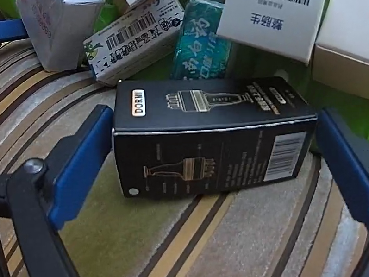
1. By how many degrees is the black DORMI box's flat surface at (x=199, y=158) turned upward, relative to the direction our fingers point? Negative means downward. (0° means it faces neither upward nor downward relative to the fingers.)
-2
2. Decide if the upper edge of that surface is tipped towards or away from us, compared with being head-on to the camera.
towards us
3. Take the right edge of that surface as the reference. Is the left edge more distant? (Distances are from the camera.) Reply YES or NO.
NO
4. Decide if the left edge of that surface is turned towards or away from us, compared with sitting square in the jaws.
towards us
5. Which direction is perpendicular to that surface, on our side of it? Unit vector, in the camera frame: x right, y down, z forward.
[0.10, 0.62, -0.78]
